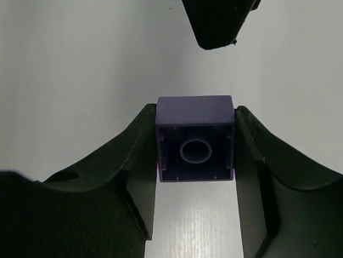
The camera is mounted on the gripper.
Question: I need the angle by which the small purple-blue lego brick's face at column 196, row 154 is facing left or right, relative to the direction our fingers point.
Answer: right by 1 degree

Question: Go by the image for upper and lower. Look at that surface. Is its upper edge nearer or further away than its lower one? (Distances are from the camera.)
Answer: nearer

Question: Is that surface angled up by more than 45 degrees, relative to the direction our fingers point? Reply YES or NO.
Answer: NO

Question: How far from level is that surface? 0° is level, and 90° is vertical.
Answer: 37 degrees

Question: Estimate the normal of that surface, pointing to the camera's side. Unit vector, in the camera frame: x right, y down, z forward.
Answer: x=-0.05, y=0.57, z=-0.82

